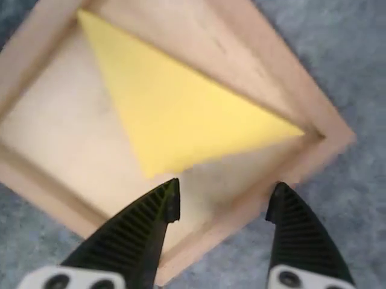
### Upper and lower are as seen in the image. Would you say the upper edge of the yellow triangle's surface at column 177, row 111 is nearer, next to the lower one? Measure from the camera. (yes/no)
Yes

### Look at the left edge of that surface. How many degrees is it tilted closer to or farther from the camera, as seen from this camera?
0 degrees

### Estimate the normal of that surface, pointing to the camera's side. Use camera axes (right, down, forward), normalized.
x=0.05, y=0.50, z=-0.86

